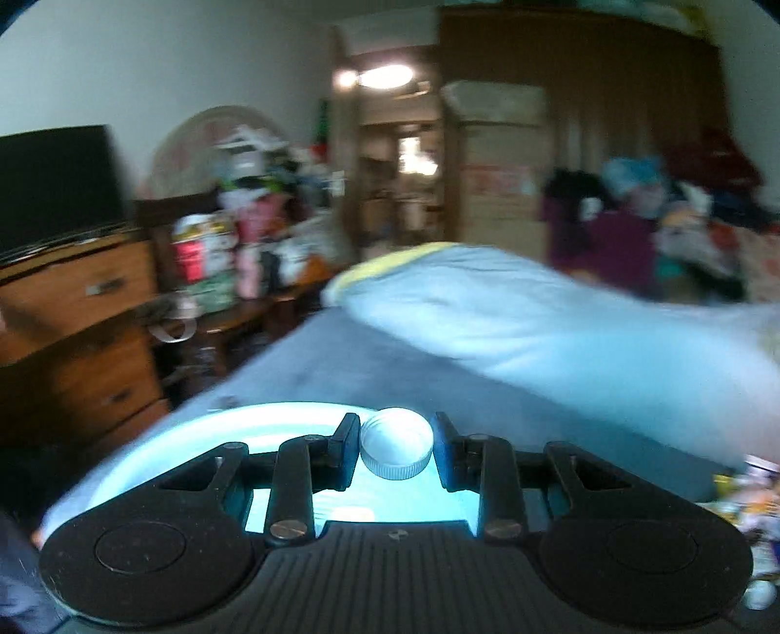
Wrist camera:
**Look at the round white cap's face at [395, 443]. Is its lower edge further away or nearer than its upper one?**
Nearer.

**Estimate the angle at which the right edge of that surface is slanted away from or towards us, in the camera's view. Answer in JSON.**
{"direction": "away", "degrees": 2}

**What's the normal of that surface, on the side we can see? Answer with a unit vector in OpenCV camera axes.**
[0.02, -0.79, -0.61]

